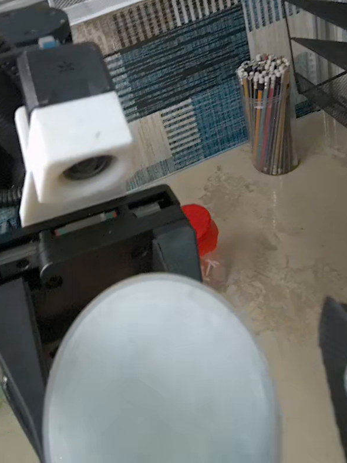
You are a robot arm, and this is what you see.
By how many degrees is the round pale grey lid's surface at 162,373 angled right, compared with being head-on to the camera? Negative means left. 2
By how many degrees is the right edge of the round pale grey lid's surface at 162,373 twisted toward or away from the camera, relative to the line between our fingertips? 1° away
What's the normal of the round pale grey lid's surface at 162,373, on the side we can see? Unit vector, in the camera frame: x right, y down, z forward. x=0.06, y=-0.37, z=-0.93
